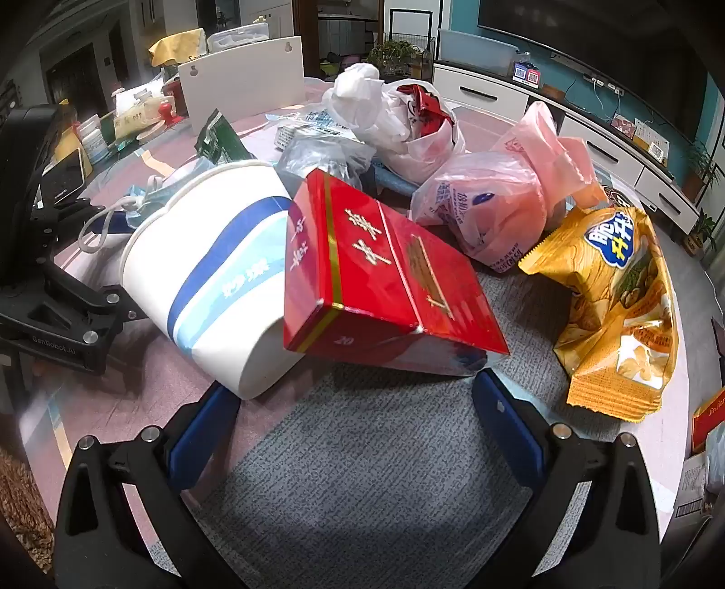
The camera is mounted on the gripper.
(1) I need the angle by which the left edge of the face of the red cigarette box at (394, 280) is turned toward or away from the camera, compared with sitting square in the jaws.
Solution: Toward by 37°
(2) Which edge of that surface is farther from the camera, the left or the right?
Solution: Right
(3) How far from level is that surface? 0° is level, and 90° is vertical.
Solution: 37°
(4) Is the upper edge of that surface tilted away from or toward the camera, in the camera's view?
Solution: Away
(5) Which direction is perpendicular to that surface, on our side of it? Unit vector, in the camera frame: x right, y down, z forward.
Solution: (0.61, -0.52, -0.60)
